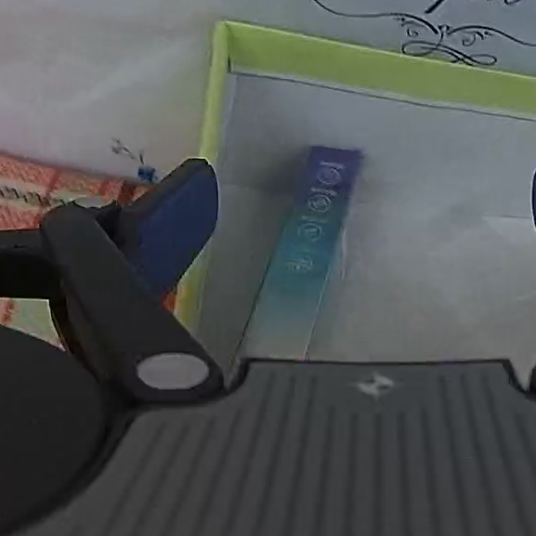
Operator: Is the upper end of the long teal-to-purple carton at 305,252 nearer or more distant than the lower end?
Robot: more distant
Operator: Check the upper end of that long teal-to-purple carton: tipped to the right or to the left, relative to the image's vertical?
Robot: to the right
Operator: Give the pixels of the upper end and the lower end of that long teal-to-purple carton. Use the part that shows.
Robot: 339,143 and 271,360
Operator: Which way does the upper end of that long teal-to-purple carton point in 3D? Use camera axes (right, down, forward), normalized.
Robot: (0.28, -0.78, 0.57)
